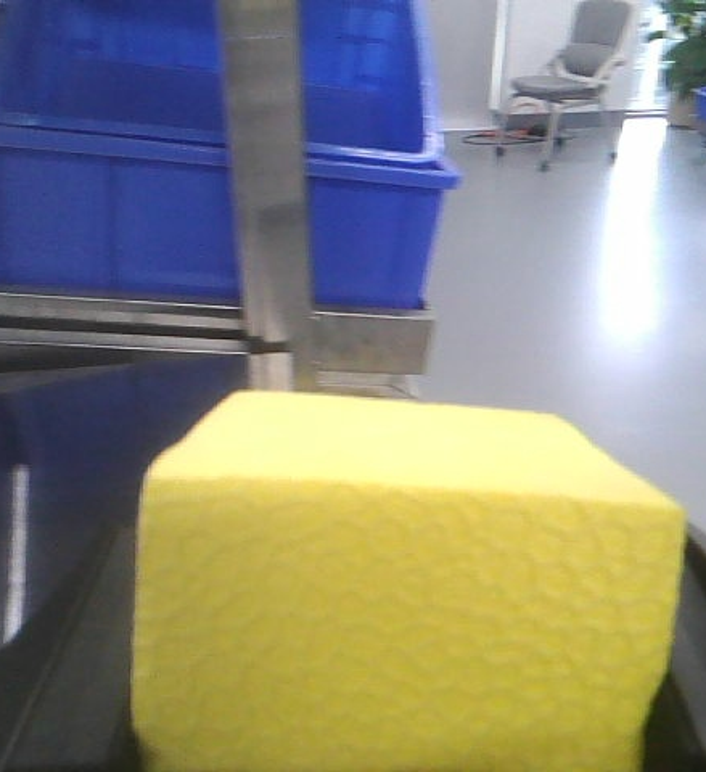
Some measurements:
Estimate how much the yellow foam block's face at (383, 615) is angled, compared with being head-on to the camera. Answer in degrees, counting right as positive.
5
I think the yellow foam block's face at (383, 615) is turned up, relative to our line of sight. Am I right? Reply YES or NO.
NO
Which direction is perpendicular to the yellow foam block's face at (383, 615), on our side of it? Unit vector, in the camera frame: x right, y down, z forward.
[0.04, 0.27, -0.96]
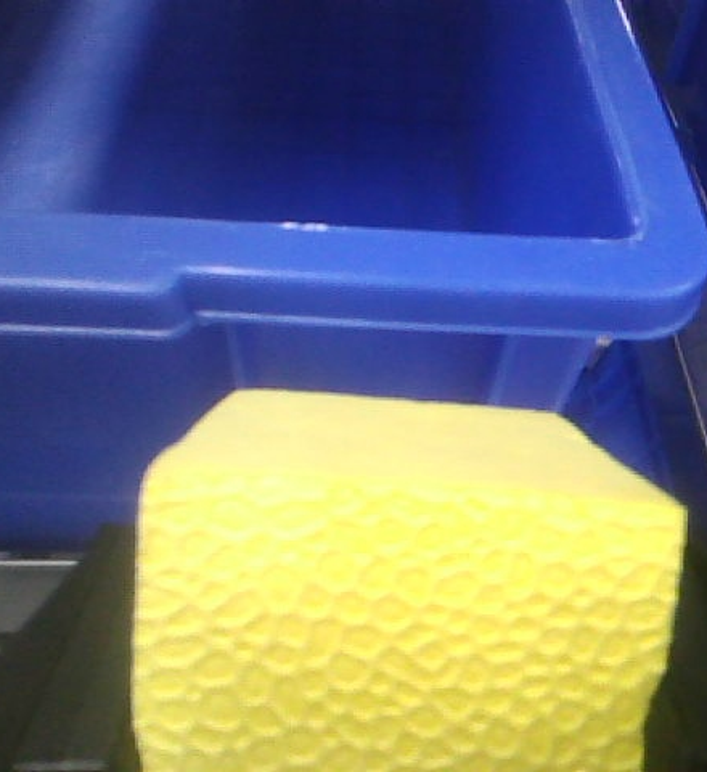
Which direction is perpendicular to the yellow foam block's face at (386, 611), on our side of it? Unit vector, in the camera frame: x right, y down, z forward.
[0.06, 0.13, -0.99]
